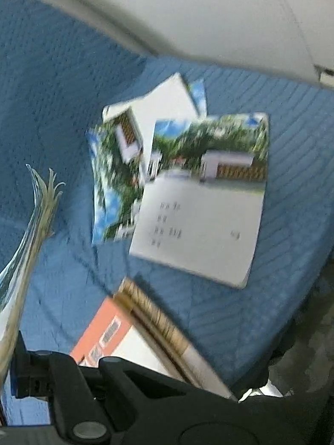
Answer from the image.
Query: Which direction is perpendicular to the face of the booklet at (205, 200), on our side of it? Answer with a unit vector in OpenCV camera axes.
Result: [-0.54, -0.24, -0.81]
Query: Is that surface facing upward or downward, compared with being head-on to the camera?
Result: up
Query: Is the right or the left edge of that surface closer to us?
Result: right
